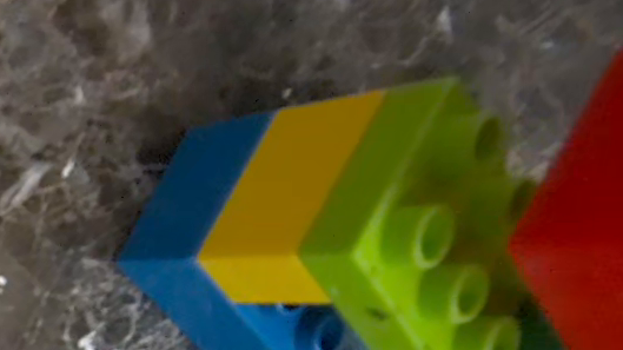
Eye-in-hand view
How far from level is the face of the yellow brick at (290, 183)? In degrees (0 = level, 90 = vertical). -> 86°
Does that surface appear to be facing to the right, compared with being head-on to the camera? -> no
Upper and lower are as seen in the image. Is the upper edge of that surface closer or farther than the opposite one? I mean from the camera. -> farther
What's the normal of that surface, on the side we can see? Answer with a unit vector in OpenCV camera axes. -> x=-0.40, y=-0.60, z=-0.69
